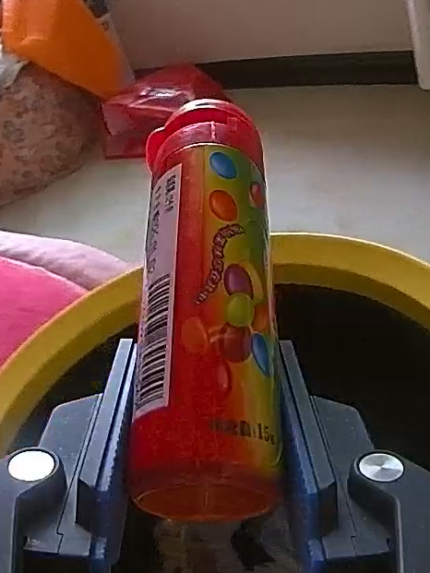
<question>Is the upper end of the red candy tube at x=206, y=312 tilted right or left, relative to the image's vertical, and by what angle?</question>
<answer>1 degree left.</answer>
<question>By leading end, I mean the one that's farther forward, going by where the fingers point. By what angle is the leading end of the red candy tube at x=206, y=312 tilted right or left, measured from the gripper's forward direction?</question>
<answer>1 degree left.</answer>
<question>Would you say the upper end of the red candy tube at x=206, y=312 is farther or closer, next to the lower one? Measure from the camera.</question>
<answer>Farther.</answer>
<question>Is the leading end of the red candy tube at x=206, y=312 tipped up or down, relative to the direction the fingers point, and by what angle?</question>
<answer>34 degrees up.</answer>
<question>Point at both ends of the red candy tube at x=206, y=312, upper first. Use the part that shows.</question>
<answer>x=204, y=100 and x=208, y=523</answer>
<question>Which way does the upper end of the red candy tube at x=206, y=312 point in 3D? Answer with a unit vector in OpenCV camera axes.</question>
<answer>(-0.02, -0.82, 0.57)</answer>
